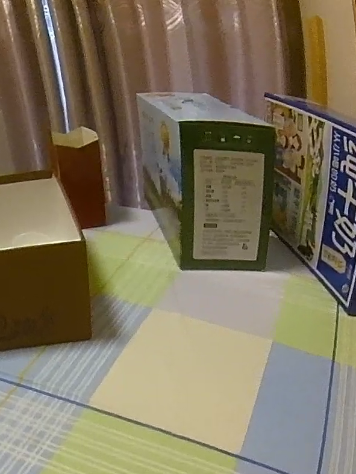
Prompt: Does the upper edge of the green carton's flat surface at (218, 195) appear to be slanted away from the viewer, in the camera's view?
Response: No

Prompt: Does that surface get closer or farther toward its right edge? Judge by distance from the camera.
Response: Farther

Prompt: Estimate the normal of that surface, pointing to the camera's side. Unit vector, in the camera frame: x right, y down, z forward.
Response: [0.19, 0.42, -0.89]

